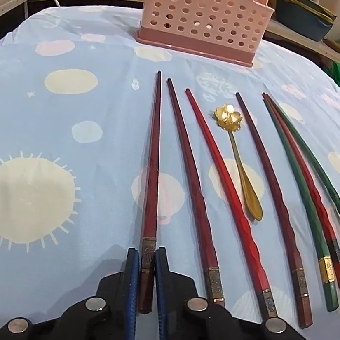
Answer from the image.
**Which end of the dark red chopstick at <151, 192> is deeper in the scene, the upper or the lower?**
upper

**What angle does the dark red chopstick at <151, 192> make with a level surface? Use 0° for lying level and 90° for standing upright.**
1°

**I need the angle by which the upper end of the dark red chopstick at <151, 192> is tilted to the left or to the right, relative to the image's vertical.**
right by 4°

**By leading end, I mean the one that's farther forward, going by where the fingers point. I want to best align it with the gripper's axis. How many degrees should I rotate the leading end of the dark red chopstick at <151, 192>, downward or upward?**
turn it down by 37°

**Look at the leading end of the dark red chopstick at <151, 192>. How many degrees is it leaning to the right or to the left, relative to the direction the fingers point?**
right by 5°

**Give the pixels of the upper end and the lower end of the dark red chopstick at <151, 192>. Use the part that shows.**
<159, 71> and <143, 313>

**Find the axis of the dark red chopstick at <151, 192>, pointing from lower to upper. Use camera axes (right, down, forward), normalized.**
x=0.00, y=-0.74, z=0.68

